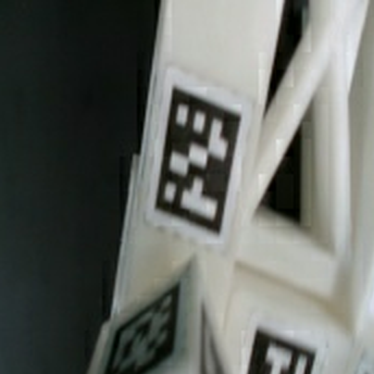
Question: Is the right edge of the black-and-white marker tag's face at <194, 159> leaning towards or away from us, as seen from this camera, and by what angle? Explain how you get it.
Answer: Normal (right, down, forward): [0.17, 0.18, -0.97]
Result: 11° away from us

